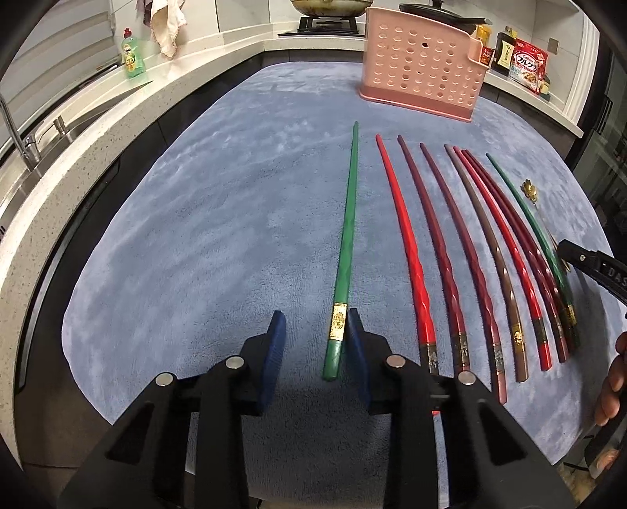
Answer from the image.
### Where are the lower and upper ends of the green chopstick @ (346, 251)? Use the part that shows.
(329, 381) and (356, 121)

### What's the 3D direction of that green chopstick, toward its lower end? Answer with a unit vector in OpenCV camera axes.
x=-0.16, y=0.84, z=-0.53

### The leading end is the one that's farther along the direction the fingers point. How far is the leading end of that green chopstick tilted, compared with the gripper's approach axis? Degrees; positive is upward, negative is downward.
43

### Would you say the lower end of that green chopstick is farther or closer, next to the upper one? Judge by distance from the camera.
Closer.

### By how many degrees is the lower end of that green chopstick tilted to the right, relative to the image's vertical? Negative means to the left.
-6

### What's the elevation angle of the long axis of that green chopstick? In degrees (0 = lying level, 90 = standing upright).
0 degrees.

